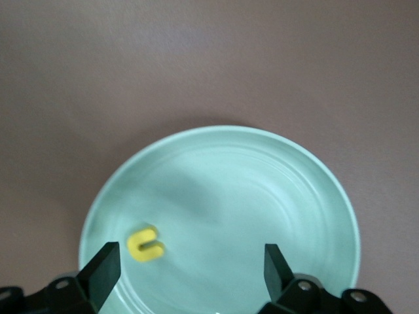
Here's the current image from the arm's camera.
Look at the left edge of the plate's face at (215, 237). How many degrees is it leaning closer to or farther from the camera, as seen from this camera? closer by 5°
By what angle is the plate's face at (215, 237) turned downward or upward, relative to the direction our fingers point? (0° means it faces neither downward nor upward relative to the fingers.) down by 3°
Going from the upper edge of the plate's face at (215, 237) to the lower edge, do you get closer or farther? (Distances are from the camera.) farther
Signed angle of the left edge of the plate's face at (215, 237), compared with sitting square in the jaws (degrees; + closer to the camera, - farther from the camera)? 3
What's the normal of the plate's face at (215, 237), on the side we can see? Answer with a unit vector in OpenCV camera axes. x=0.06, y=0.16, z=-0.99
